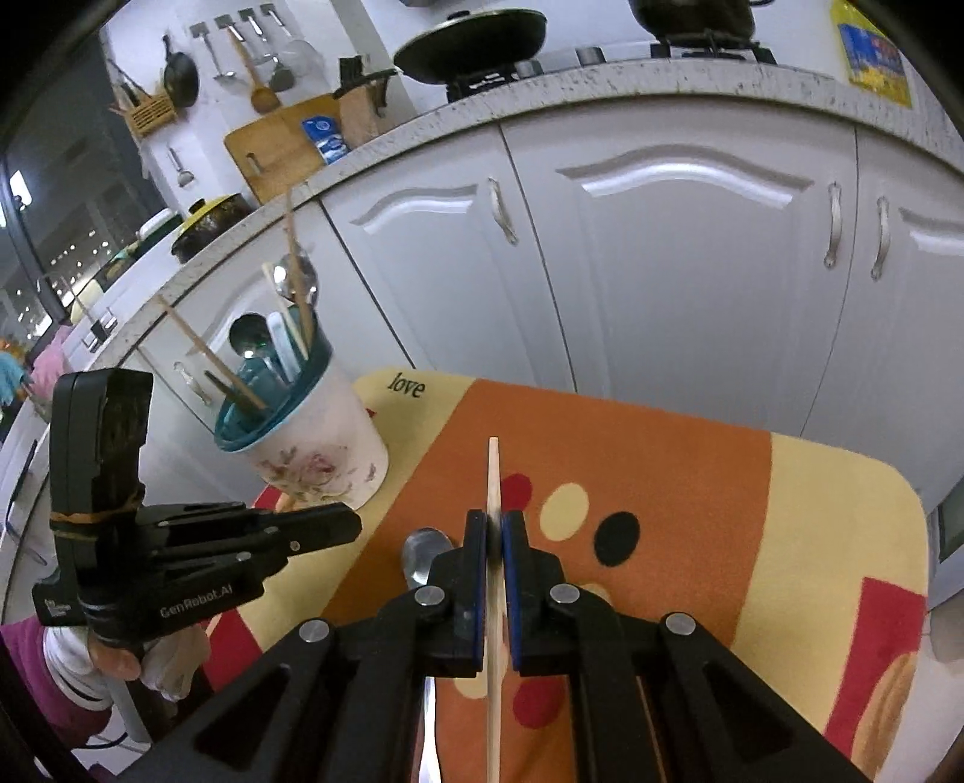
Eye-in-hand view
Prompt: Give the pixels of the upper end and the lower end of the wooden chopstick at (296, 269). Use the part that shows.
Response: (285, 189) and (311, 348)

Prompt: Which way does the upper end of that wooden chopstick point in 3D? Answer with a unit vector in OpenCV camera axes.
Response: [-0.08, -0.91, -0.40]

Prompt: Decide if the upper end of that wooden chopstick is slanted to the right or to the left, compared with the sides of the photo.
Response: Left.

